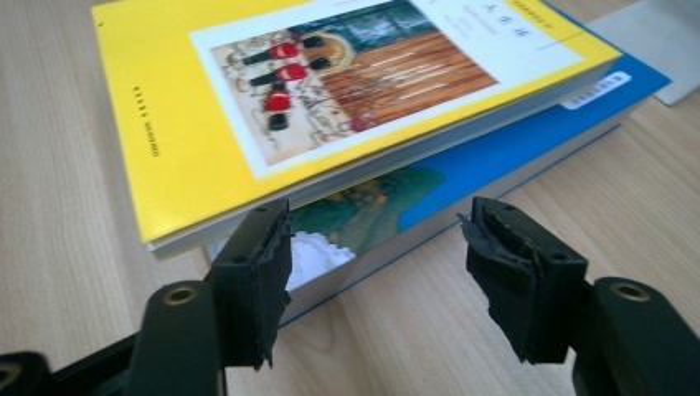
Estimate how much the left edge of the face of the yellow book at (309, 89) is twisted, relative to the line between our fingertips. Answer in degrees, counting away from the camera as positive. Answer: -2
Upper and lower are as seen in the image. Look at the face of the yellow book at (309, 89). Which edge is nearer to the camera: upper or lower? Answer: the lower edge
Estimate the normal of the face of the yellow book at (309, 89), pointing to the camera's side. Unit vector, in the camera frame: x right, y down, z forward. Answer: [0.04, -0.50, -0.87]
